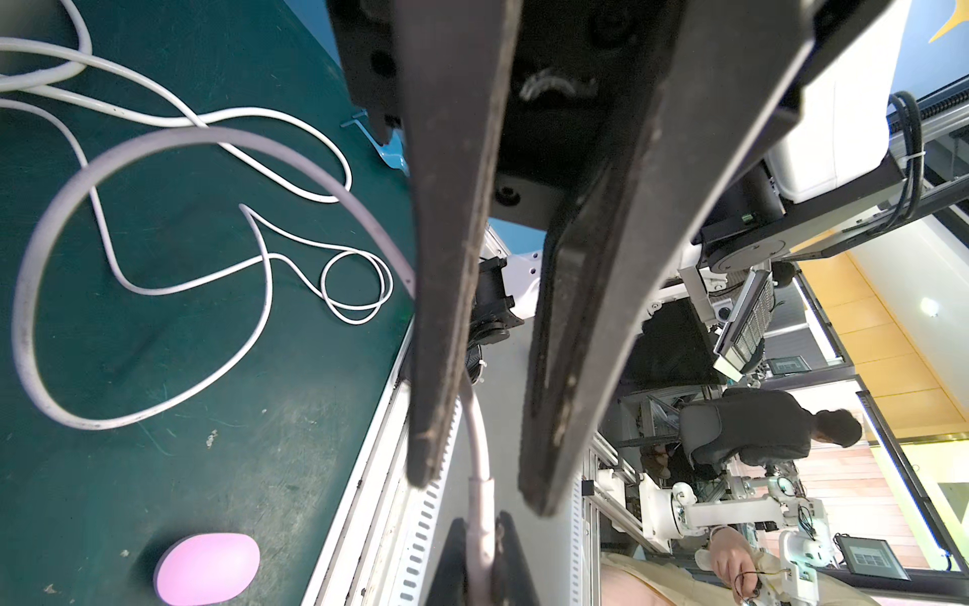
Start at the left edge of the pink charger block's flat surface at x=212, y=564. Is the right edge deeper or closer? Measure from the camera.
Deeper.
